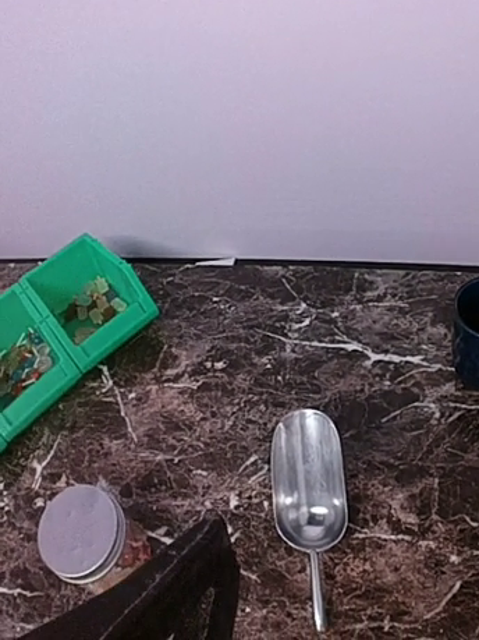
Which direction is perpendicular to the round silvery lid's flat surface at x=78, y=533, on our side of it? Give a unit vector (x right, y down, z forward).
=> (-0.23, -0.72, -0.65)
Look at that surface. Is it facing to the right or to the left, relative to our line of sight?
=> left
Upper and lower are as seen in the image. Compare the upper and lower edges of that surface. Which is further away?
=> upper
